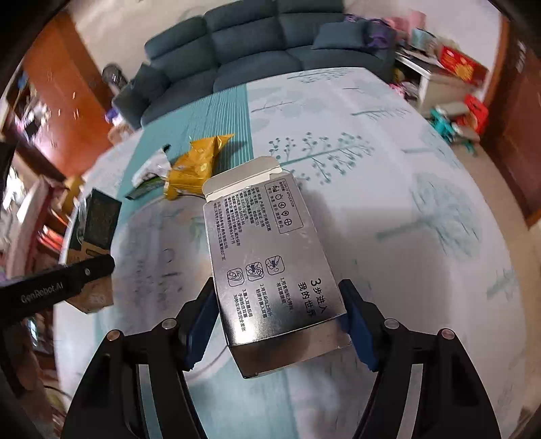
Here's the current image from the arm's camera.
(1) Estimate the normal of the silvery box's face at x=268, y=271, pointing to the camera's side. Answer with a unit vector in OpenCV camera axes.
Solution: (-0.13, -0.55, -0.83)
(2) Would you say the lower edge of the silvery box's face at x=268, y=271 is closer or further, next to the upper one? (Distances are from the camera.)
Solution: Closer.
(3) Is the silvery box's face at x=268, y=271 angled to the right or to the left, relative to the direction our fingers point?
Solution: To the left.
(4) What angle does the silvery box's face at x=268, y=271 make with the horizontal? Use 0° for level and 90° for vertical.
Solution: 6 degrees.
